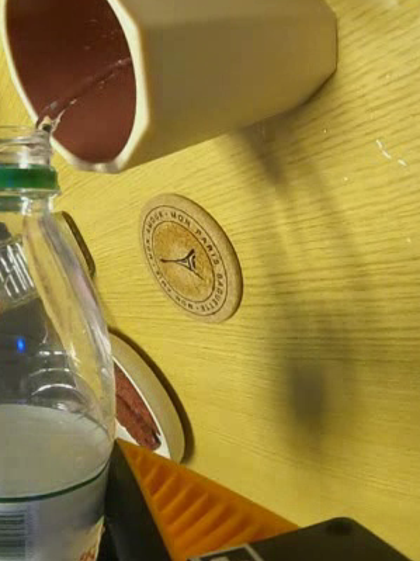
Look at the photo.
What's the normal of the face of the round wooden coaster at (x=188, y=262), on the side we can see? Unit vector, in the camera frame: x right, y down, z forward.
(-0.73, 0.39, -0.56)
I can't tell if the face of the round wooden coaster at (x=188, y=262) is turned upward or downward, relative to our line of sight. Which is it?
downward
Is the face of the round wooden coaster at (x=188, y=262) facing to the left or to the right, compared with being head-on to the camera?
to the left
